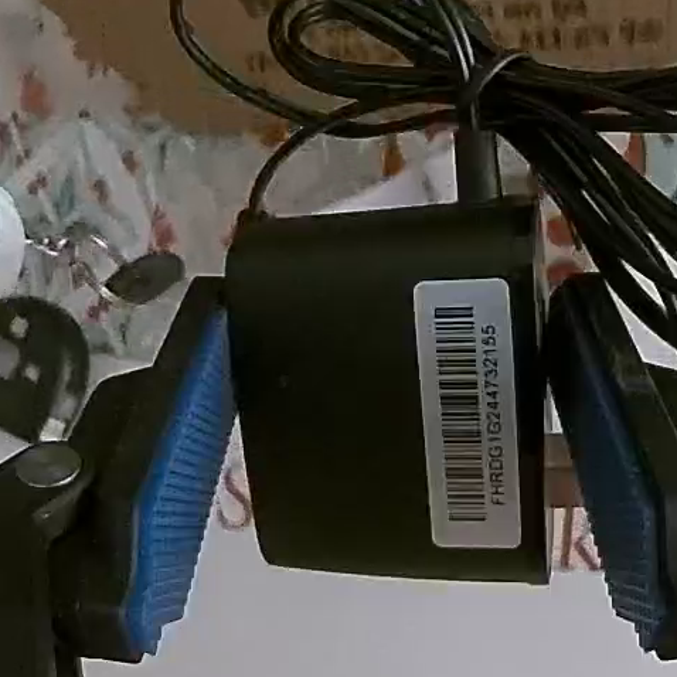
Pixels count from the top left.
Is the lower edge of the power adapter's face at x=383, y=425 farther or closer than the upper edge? farther
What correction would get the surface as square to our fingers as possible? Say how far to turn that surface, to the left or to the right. turn it 12° right
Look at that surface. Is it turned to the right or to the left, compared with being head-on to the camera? left
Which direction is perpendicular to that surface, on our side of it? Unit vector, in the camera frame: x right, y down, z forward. (-0.26, 0.33, -0.91)
